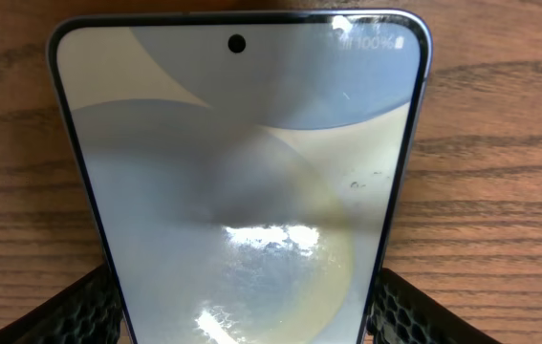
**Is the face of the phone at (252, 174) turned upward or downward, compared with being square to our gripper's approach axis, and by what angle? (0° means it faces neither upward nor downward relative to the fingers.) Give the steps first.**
Normal (right, down, forward): (0.05, 0.48, -0.88)
Fingers: (-0.05, -0.44, 0.90)
Result: 2° downward

